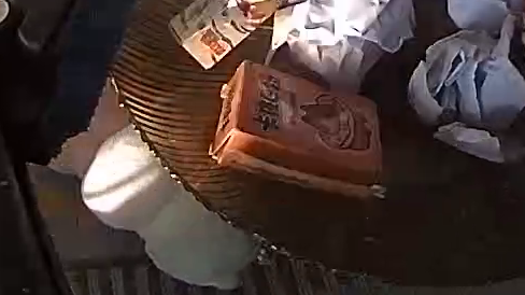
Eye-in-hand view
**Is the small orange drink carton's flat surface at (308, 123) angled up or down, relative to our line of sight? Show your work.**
Normal (right, down, forward): (0.38, -0.51, -0.77)
Result: Up

